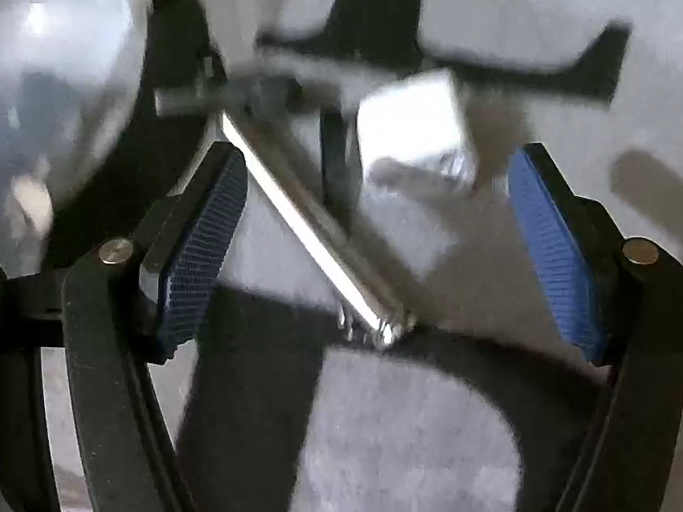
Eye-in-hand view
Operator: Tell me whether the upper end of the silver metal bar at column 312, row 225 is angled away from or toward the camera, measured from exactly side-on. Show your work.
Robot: Ends: upper column 229, row 107; lower column 402, row 337
Axis, lower to upper (right, down, forward): x=-0.58, y=-0.77, z=0.25
Result: Away.
